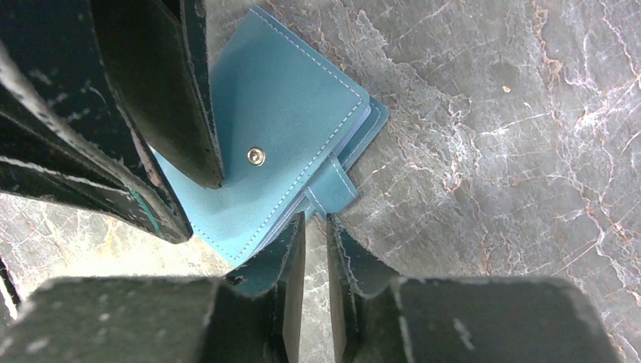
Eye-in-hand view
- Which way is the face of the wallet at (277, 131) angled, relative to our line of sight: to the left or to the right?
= To the left.
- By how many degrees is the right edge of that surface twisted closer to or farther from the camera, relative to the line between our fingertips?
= Closer to the camera by 10°.
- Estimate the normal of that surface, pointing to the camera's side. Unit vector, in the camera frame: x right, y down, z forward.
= x=-0.17, y=0.10, z=-0.98
